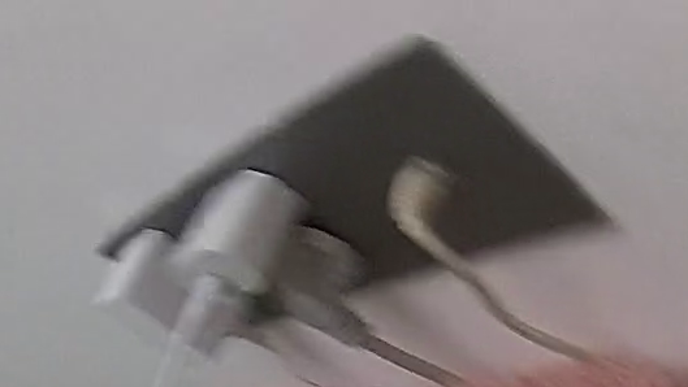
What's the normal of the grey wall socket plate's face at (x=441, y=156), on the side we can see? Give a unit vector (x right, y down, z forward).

(-0.38, 0.68, -0.63)

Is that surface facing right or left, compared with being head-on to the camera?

left

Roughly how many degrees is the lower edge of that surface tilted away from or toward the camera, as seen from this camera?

away by 43 degrees

